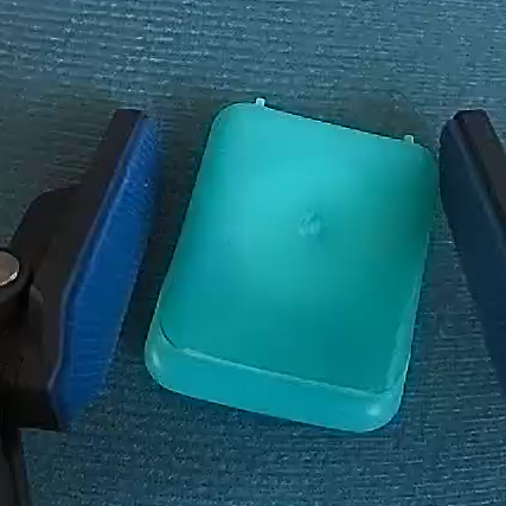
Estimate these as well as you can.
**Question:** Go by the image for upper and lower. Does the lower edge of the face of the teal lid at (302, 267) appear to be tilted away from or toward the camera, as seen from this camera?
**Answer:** Toward.

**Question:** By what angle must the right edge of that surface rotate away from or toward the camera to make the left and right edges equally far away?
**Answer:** Turn it 7° toward the camera.

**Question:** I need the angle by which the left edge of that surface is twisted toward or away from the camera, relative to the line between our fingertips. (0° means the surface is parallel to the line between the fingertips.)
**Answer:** 6° toward.

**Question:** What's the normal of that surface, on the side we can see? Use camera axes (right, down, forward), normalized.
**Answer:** [0.07, -0.23, -0.97]

